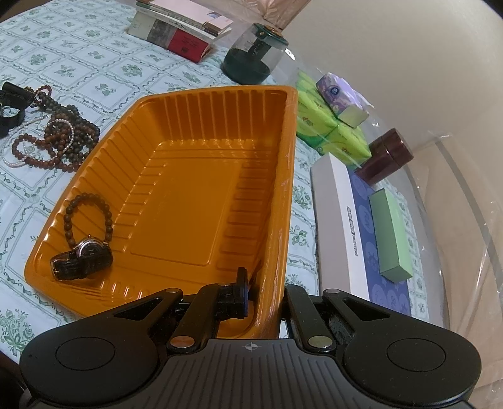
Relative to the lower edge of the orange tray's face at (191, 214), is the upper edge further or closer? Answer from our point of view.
further

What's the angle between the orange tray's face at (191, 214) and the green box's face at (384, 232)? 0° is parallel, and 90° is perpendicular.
44°

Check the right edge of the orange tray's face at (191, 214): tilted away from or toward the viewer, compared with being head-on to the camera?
toward the viewer

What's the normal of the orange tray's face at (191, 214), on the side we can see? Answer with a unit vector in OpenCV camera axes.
[-0.09, -0.62, -0.78]

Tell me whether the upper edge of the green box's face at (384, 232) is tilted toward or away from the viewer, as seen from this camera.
away from the viewer

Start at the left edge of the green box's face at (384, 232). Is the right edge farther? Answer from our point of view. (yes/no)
no

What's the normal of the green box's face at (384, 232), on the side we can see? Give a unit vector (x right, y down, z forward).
[-0.75, -0.49, -0.44]

